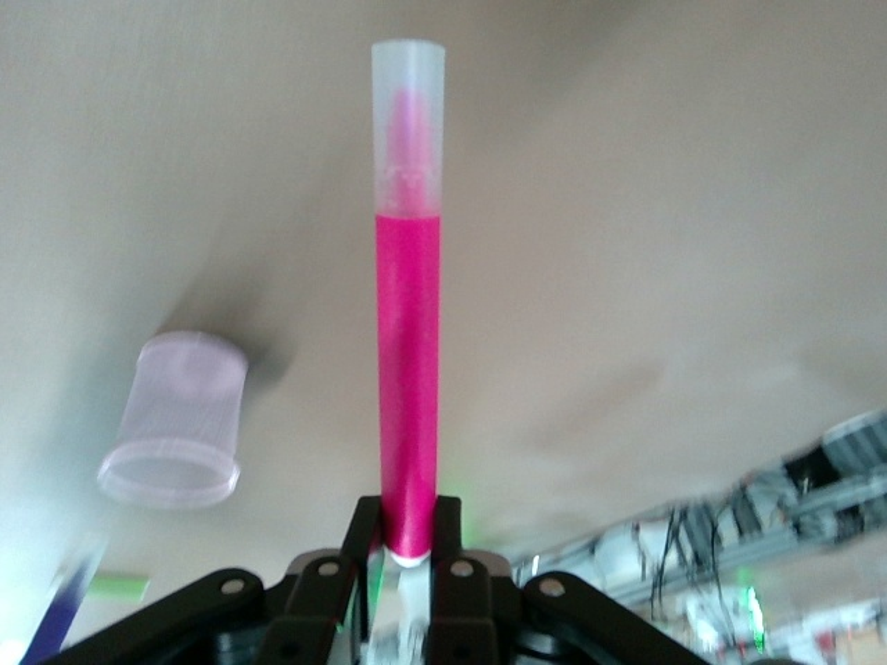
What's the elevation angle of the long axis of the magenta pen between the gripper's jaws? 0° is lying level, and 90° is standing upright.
31°
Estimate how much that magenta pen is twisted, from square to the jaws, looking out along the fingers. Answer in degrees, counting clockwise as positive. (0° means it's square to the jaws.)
2
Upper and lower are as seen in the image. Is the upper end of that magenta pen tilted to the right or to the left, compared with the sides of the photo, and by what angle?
0°
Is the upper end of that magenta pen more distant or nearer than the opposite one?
nearer
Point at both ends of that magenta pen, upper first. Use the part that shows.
<411, 41> and <407, 566>
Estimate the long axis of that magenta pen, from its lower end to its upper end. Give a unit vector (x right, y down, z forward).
[0.03, -0.94, -0.34]
